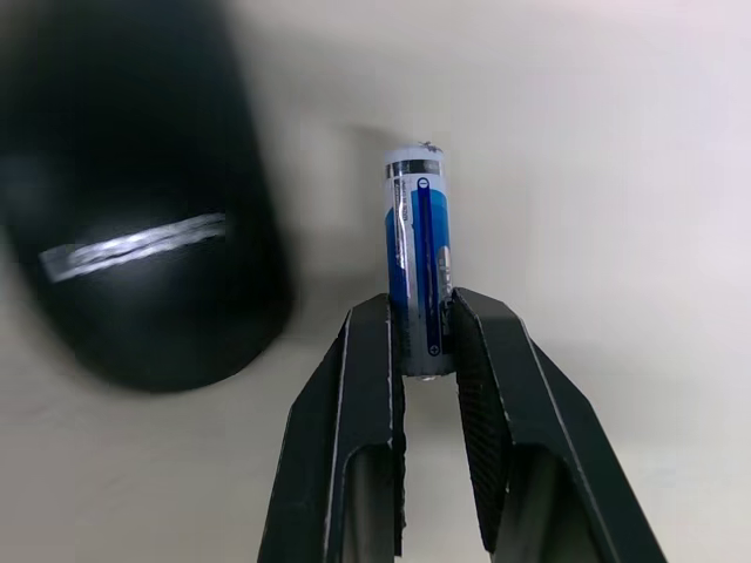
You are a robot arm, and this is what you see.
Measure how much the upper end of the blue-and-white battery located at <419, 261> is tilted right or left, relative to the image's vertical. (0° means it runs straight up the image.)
left by 2 degrees
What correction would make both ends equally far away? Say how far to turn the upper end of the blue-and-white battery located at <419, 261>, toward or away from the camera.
turn it toward the camera by 10 degrees
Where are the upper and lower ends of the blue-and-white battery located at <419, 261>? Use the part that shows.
<415, 144> and <422, 377>
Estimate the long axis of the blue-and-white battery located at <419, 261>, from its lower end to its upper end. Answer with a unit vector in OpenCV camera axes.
(-0.02, -0.99, 0.12)
